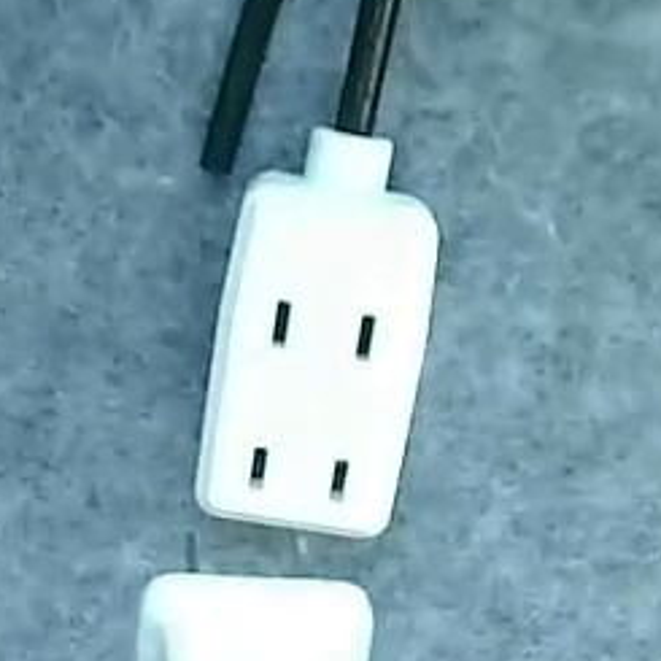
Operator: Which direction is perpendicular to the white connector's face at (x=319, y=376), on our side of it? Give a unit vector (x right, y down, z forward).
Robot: x=0.04, y=0.20, z=-0.98
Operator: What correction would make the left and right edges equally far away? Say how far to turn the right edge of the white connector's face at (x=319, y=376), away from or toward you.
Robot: Turn it 2 degrees toward me
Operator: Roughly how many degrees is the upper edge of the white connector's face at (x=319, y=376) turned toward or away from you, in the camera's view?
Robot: 14 degrees toward me
